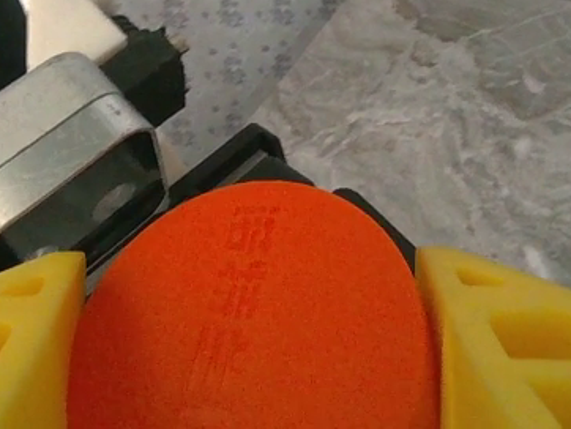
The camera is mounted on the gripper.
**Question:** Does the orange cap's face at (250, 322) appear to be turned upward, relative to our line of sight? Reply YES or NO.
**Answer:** YES

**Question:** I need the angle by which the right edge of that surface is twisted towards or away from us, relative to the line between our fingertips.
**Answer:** 10° towards

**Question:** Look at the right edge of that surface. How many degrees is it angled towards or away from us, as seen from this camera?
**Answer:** 12° towards

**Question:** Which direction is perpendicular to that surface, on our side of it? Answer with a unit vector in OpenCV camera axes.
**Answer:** [-0.14, -0.56, -0.81]

